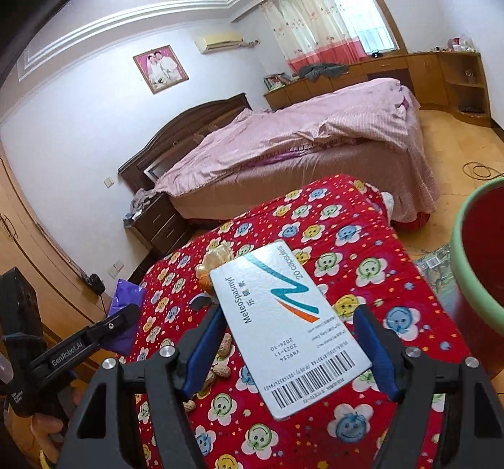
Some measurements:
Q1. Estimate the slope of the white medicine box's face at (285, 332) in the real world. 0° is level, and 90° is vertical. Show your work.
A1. Normal (right, down, forward): [-0.17, -0.71, -0.68]
Up: [-0.51, -0.71, -0.49]
Result: 22 degrees.

